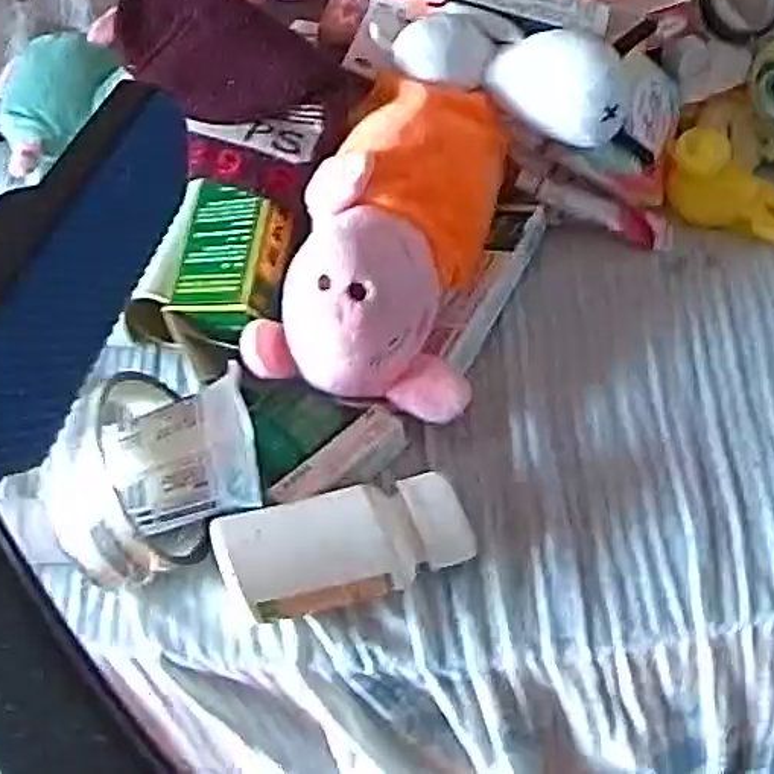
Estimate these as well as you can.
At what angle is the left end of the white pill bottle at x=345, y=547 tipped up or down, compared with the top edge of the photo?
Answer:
Down by 17°.
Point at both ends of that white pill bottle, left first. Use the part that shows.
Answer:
x=222, y=580 and x=466, y=506
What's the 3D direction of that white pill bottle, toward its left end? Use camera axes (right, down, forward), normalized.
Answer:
x=-0.93, y=0.33, z=-0.19
